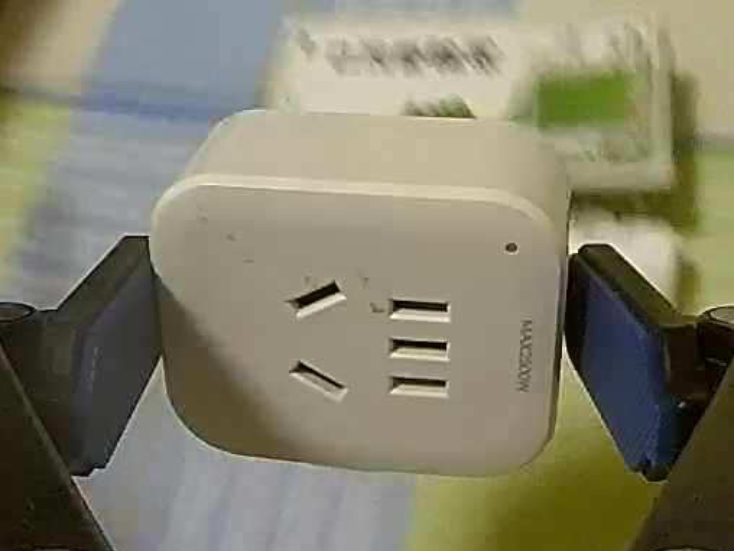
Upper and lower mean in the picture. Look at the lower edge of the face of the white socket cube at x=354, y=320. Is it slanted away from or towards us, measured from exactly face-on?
away
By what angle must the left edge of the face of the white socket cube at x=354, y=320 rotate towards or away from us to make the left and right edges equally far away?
turn it towards us by 10 degrees
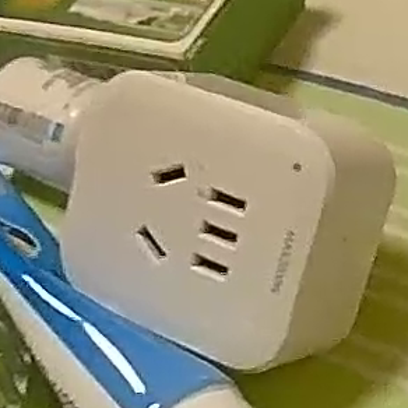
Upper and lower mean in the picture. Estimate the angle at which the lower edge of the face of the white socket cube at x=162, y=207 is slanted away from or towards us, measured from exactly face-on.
0 degrees
